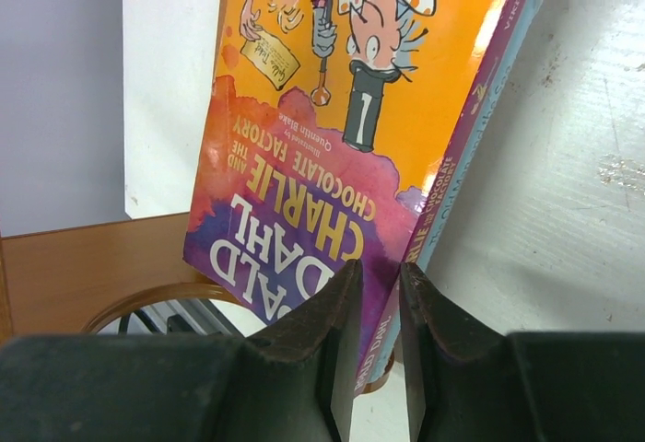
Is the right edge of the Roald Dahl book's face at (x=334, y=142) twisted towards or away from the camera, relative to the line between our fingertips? Towards the camera
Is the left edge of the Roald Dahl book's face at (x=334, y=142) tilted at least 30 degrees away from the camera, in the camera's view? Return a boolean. True
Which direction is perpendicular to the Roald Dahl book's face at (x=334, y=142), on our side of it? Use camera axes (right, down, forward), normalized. [-0.69, 0.17, -0.71]
